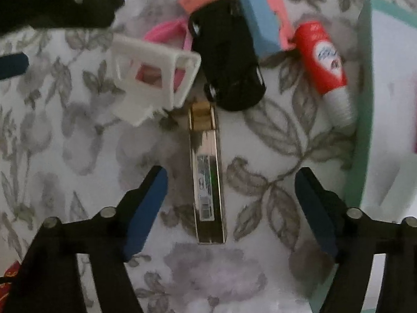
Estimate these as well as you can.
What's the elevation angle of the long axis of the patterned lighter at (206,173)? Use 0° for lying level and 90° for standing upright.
1°.
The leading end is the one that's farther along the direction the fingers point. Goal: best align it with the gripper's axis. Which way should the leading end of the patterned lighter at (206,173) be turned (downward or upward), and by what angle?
Turn it down by 58°.
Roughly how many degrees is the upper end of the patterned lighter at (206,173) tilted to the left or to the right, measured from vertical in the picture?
Left by 5°.
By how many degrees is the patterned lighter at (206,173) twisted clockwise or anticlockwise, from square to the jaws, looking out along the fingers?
Anticlockwise by 6°.
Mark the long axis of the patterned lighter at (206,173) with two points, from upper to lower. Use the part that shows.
(202,102) and (213,244)
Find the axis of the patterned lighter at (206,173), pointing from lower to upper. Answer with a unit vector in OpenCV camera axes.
(-0.07, -0.99, 0.10)
